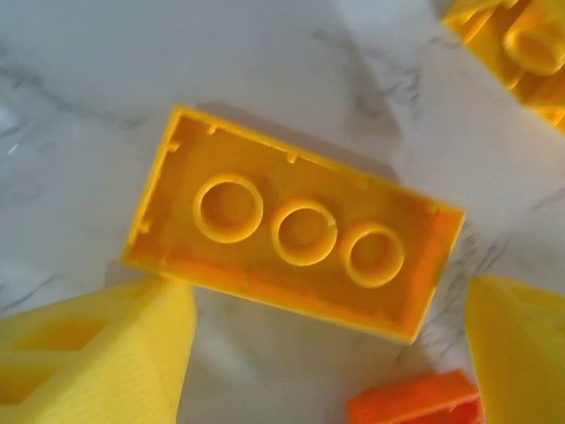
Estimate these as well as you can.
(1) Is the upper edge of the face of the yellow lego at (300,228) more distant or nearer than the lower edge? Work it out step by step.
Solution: Normal (right, down, forward): [0.12, 0.23, -0.97]
Result: Nearer.
